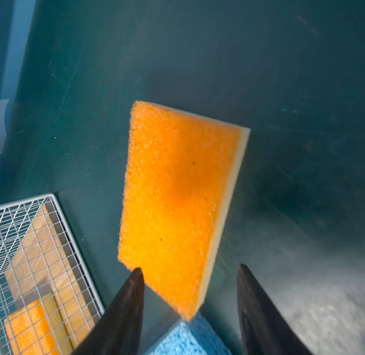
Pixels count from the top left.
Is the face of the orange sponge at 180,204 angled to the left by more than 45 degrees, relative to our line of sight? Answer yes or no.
no

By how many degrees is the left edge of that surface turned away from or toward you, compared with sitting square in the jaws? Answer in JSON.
{"direction": "away", "degrees": 32}

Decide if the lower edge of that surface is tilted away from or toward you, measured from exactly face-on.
away

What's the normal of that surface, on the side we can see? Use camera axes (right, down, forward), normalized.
x=-0.53, y=0.20, z=-0.82

